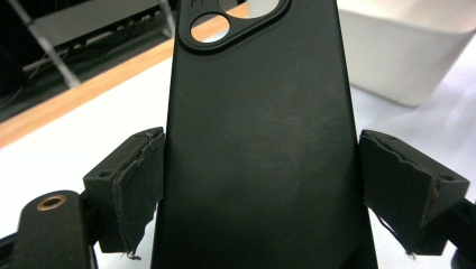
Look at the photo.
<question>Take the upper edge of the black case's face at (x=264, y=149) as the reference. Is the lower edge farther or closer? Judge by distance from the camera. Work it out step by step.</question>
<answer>Normal (right, down, forward): x=0.00, y=-0.29, z=-0.96
Result: Closer</answer>
